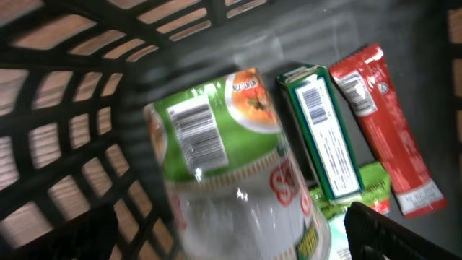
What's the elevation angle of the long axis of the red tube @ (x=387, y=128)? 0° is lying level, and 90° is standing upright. 3 deg
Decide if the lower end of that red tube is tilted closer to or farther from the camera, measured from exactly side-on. farther
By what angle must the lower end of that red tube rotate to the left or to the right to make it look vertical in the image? turn it 24 deg left
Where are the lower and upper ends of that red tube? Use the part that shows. (x=427, y=215) and (x=353, y=54)
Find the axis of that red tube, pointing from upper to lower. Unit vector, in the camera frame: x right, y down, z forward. [0.55, 0.79, 0.27]
